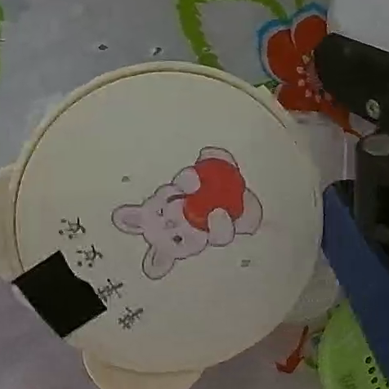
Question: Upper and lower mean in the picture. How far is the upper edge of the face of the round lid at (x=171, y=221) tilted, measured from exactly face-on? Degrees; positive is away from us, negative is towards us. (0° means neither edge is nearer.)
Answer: -4

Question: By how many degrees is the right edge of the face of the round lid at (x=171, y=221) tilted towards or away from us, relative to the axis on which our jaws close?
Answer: 3° away from us

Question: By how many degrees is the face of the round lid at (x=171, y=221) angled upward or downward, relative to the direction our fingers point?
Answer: 32° upward

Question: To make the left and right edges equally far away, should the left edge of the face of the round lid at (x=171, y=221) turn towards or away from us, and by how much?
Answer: turn it 7° away from us

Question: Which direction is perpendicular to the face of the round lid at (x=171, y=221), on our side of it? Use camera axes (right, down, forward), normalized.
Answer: x=0.16, y=0.01, z=-0.99

